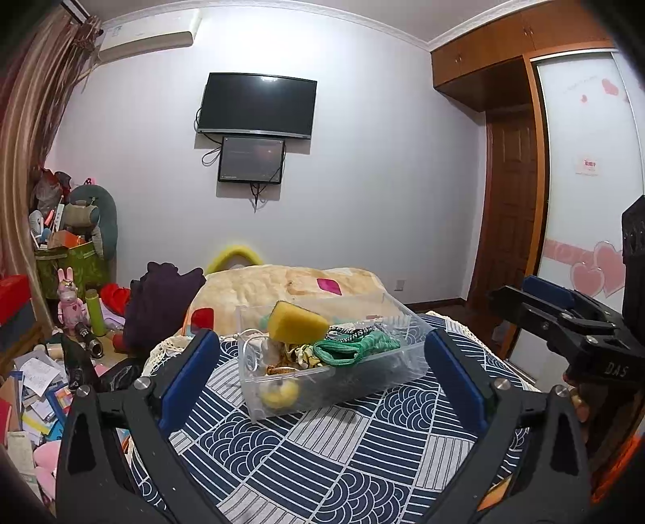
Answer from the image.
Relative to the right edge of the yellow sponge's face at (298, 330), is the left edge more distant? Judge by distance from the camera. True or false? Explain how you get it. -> Normal (right, down, forward): (0.41, 0.14, -0.90)
Result: False
